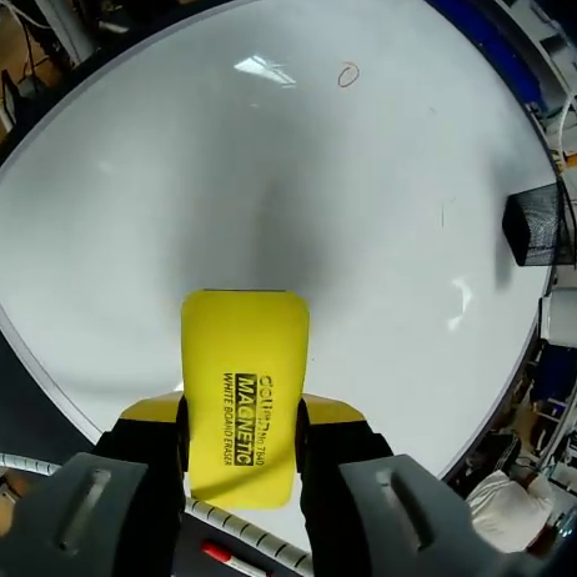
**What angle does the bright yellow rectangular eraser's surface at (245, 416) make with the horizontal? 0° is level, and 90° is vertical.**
4 degrees

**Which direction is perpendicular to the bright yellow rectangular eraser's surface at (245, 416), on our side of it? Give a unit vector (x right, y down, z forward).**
x=0.20, y=-0.02, z=-0.98

